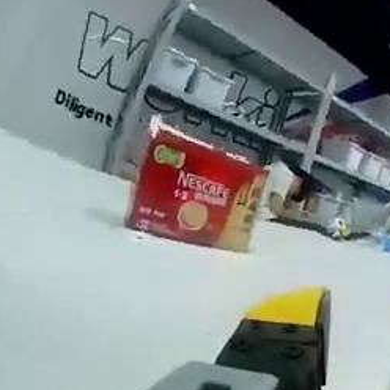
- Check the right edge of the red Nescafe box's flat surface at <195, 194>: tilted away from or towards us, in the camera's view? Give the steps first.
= Normal (right, down, forward): x=0.36, y=0.23, z=-0.91
Result: Away from us.
